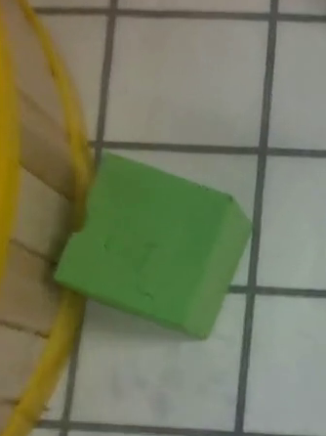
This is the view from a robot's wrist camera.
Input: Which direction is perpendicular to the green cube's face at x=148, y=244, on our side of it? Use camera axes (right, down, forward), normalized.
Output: (-0.20, -0.31, -0.93)
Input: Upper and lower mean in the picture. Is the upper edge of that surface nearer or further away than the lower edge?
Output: Further away.
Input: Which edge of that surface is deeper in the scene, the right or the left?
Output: Left.
